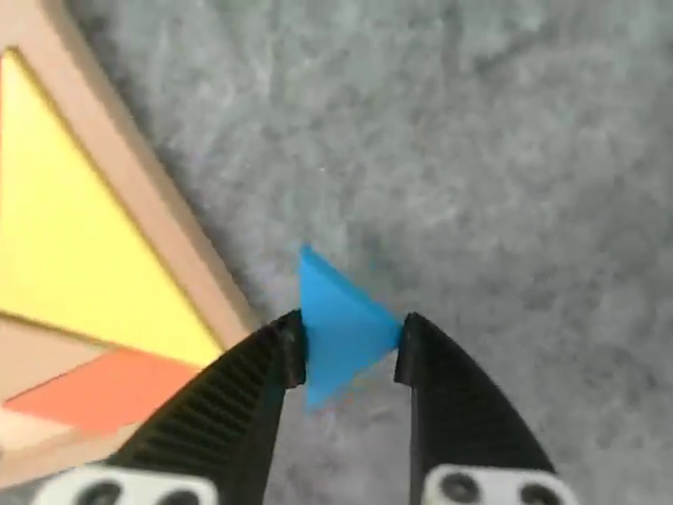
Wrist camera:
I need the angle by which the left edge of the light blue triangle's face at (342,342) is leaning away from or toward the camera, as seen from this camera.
4 deg away from the camera
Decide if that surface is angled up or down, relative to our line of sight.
down
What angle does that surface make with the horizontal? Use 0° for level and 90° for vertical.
4 deg
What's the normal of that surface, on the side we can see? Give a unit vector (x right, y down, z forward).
[-0.06, 0.39, -0.92]
